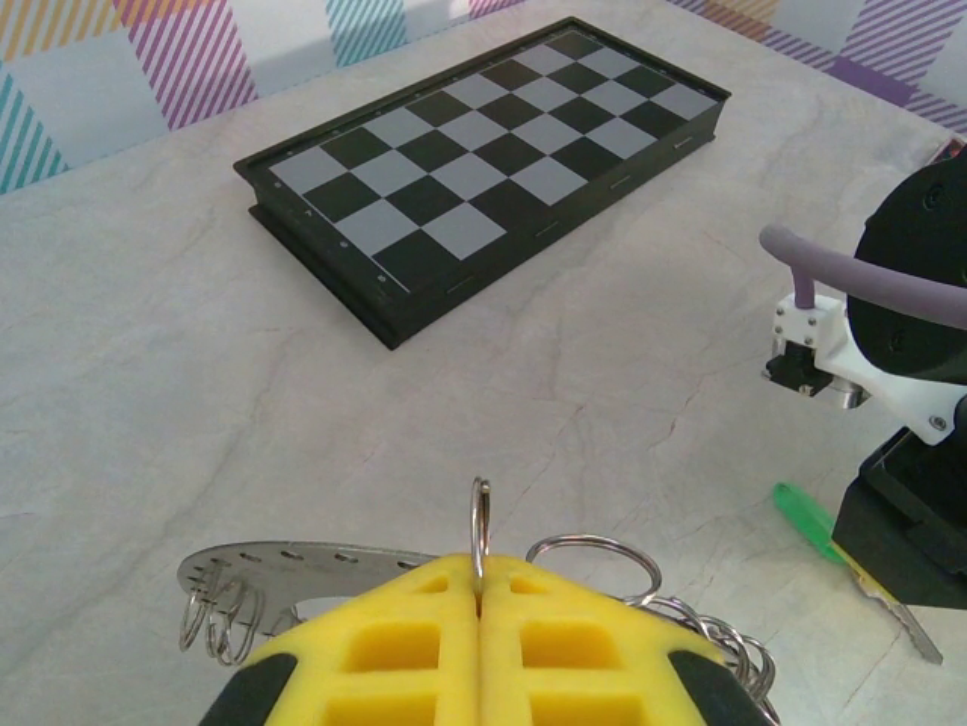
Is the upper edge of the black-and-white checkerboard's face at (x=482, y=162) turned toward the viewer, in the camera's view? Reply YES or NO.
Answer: NO
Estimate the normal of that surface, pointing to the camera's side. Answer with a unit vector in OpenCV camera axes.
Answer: [0.03, -0.59, -0.81]
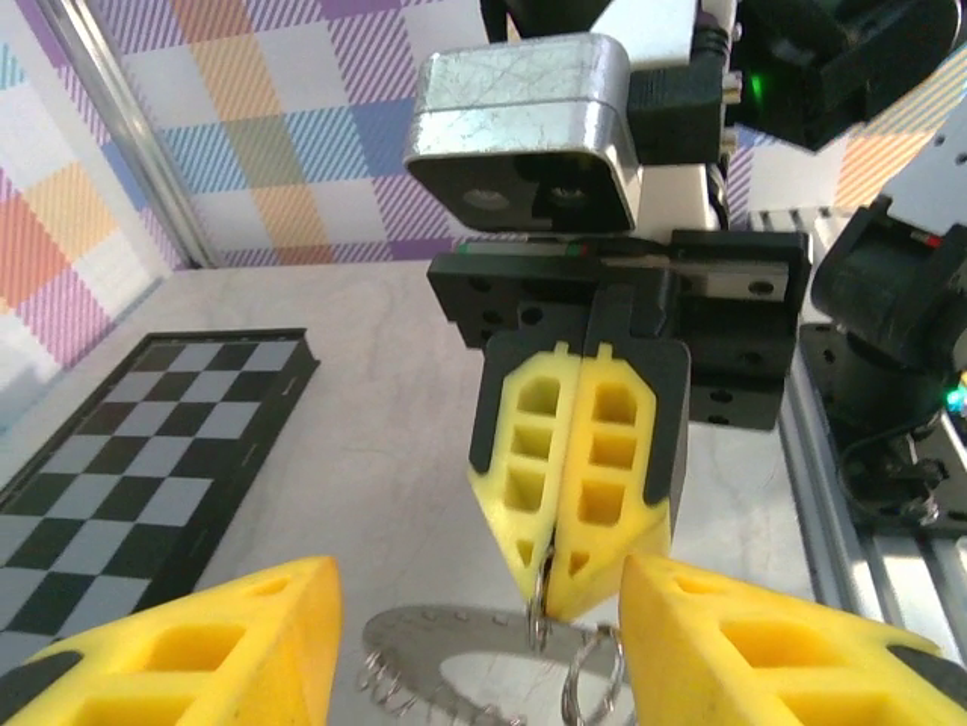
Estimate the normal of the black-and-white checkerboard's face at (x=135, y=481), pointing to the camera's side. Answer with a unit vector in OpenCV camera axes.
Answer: [-0.15, -0.76, -0.63]
